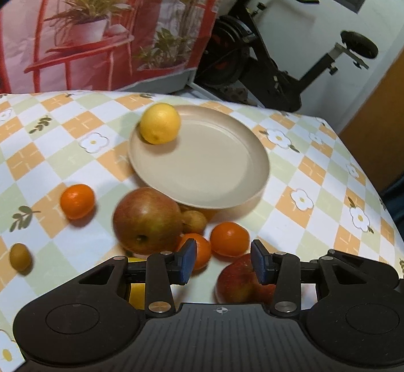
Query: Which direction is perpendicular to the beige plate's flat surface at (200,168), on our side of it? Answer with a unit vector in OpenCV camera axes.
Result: x=0.24, y=-0.56, z=-0.79
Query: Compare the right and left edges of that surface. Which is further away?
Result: right
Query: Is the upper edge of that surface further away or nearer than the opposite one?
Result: further away
